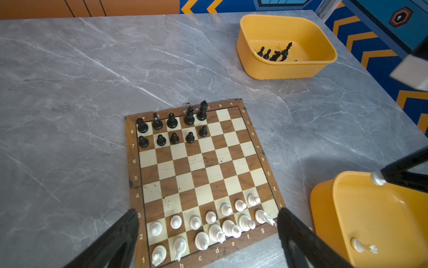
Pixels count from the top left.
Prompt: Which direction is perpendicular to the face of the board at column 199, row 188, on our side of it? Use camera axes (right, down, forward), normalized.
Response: x=0.19, y=-0.41, z=-0.89

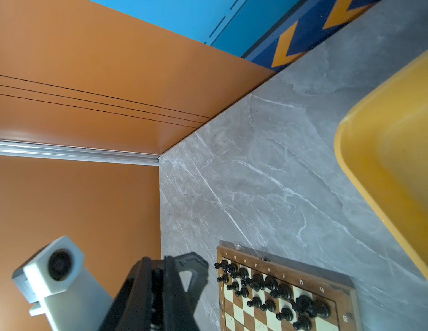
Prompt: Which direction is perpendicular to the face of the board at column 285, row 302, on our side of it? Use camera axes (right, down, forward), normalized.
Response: x=-0.78, y=-0.07, z=-0.62

